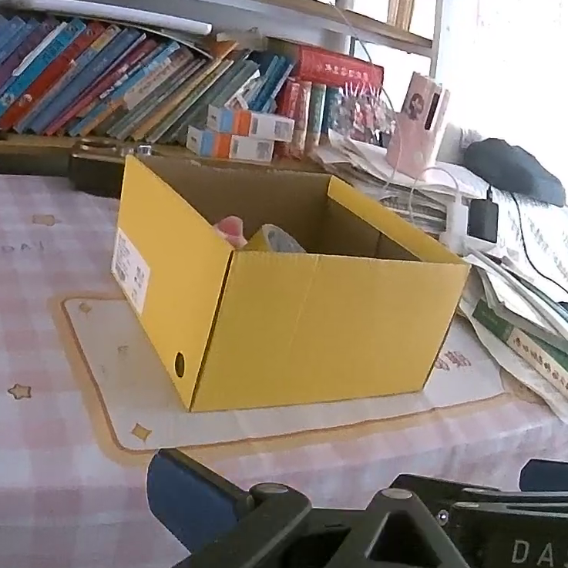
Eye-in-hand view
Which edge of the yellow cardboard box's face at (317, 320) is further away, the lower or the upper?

the lower edge

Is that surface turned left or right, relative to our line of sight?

right

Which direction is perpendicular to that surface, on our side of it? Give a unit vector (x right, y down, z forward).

x=0.49, y=0.47, z=-0.74

